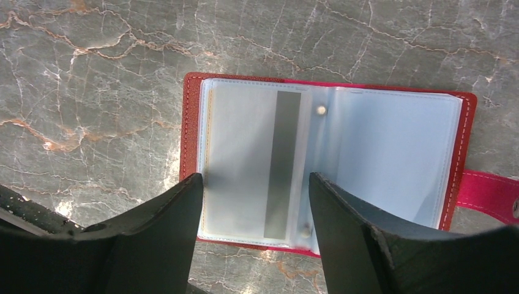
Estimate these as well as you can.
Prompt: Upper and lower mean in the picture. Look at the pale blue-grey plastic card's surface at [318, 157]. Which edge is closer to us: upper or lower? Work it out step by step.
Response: Normal (right, down, forward): x=-0.09, y=0.15, z=-0.99
Result: Upper

